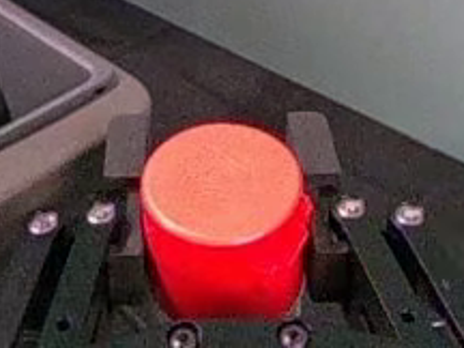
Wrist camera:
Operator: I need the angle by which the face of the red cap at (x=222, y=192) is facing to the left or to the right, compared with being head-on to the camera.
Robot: Left by 1°
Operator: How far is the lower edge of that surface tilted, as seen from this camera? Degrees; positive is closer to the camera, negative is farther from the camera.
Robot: 49
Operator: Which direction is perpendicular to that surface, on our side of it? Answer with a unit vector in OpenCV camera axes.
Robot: [-0.01, -0.77, -0.64]
